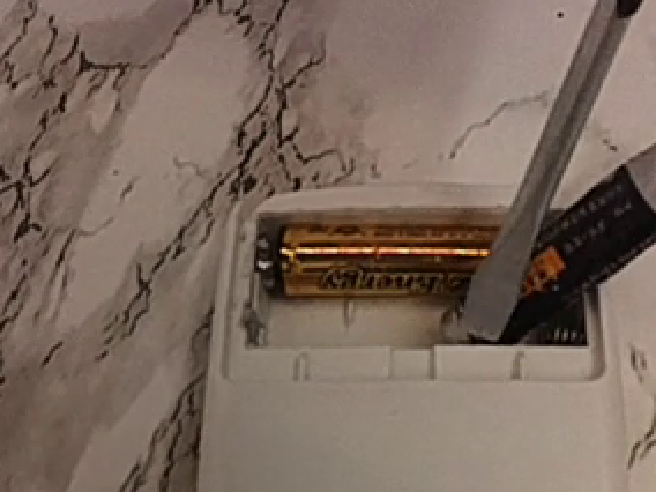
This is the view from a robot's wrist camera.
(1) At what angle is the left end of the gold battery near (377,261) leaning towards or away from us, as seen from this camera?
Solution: Away from us by 3 deg
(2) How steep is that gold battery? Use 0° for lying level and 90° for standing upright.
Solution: 5 deg
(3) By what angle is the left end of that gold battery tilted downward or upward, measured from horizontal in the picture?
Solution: 0 deg
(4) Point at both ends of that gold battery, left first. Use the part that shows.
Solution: (257,262) and (497,263)
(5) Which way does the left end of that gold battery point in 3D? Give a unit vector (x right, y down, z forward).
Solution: [-0.99, 0.00, 0.12]
